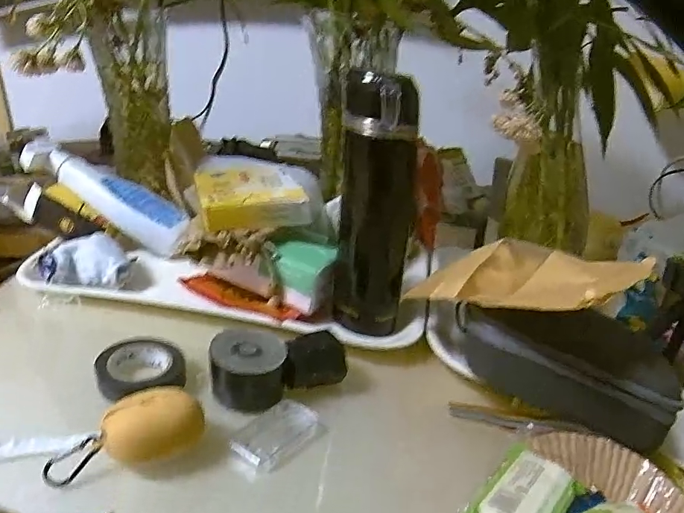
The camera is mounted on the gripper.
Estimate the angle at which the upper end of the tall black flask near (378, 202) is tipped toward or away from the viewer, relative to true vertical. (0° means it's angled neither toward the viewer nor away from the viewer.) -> toward the viewer by 2°
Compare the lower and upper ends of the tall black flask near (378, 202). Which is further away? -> the lower end
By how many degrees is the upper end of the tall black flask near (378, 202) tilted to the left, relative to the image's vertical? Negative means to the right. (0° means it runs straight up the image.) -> -4
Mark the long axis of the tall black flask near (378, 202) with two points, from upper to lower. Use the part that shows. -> (381, 72) and (363, 333)
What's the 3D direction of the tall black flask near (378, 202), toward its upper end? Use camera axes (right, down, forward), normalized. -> [0.11, -0.90, -0.42]
